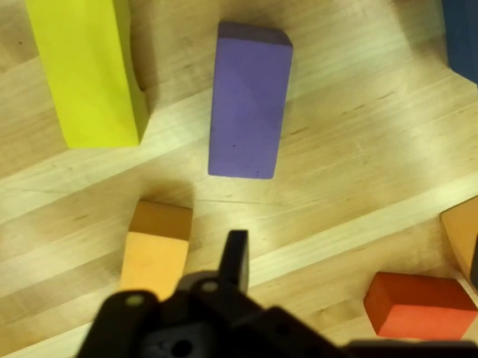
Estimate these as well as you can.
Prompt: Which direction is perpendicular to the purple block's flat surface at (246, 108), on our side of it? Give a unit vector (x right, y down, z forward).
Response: (0.05, 0.49, -0.87)

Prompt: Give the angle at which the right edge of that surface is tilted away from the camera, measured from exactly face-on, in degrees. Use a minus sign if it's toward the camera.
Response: 4

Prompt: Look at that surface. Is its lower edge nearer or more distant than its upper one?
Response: more distant

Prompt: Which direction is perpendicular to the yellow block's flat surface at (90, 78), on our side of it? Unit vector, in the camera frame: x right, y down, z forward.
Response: (0.02, 0.50, -0.87)

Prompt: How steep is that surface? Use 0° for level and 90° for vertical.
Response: 1 degree

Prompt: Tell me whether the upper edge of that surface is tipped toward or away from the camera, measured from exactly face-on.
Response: toward the camera

